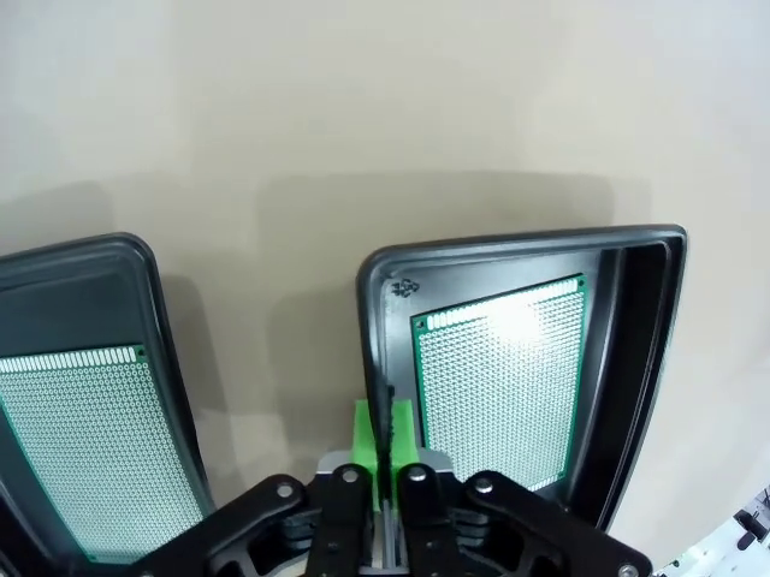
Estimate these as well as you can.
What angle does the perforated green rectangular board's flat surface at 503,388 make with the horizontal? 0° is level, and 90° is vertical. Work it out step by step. Normal (right, down, forward): (0.26, 0.30, -0.92)
Up: (0.26, 0.30, -0.92)
Result: 0°
